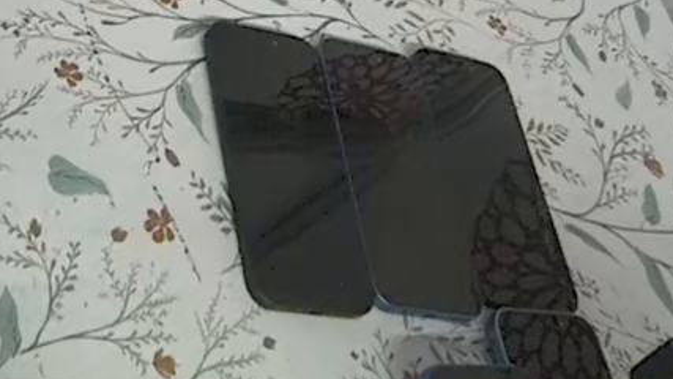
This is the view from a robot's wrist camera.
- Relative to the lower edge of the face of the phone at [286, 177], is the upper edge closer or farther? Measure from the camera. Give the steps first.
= Normal (right, down, forward): [0.55, -0.44, -0.70]
Result: farther
